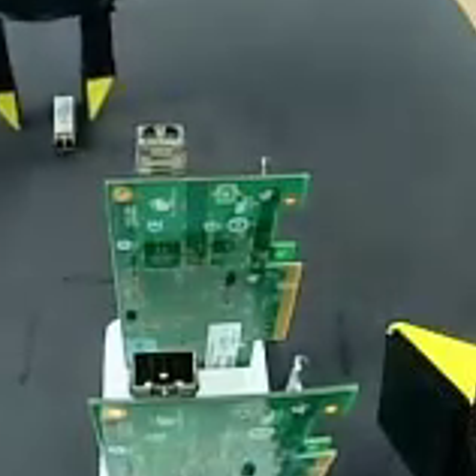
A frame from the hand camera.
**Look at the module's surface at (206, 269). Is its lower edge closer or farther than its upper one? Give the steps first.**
Normal (right, down, forward): [0.09, 0.75, -0.65]
Result: Farther

